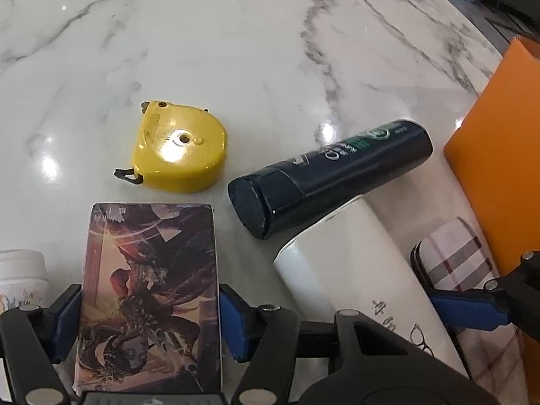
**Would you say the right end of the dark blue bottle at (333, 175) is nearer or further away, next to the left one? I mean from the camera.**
further away

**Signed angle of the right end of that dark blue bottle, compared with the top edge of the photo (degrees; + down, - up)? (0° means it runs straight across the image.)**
-24

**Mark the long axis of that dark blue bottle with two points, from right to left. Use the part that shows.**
(427, 132) and (236, 217)

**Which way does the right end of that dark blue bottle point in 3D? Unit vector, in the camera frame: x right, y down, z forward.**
[0.81, -0.34, 0.47]

